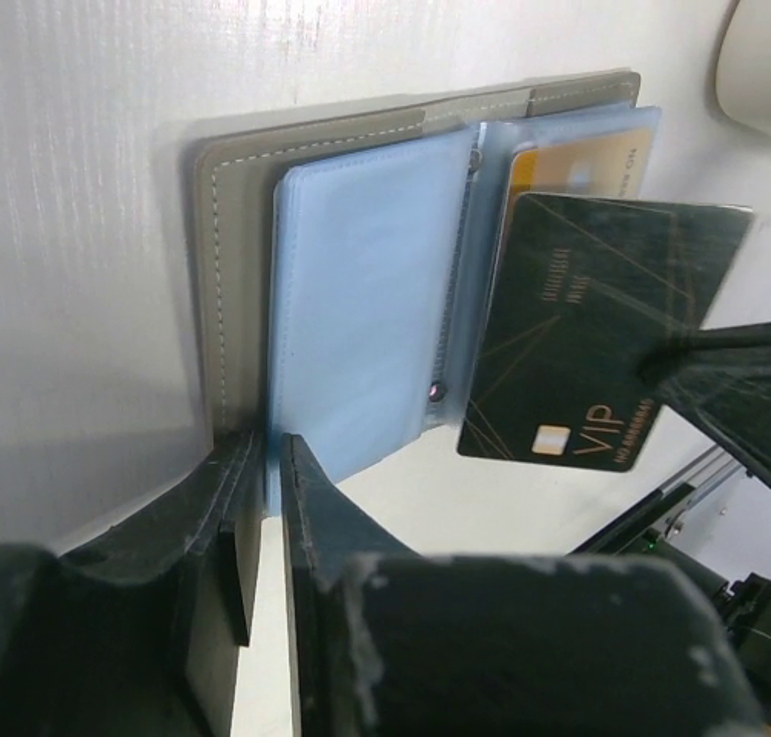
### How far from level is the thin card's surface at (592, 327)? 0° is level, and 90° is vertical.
51 degrees.

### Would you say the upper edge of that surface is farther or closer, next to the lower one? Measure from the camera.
Closer.

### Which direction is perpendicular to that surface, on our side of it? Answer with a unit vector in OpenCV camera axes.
[-0.13, 0.48, -0.87]

